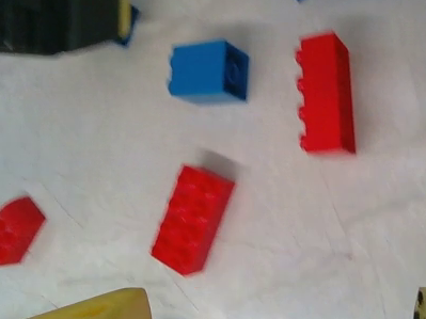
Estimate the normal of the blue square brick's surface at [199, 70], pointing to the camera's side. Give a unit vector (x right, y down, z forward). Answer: [-0.53, -0.07, -0.84]
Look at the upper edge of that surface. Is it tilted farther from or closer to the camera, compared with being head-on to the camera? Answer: farther
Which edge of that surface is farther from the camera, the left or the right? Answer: left
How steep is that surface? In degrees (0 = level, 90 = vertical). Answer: 1 degree
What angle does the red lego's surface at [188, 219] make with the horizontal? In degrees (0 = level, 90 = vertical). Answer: 6 degrees
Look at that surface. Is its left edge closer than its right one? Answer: no
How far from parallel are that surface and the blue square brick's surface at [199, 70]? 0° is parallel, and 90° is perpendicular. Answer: 5 degrees
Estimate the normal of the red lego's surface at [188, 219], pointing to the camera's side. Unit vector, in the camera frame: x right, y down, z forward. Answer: [-0.45, -0.06, -0.89]
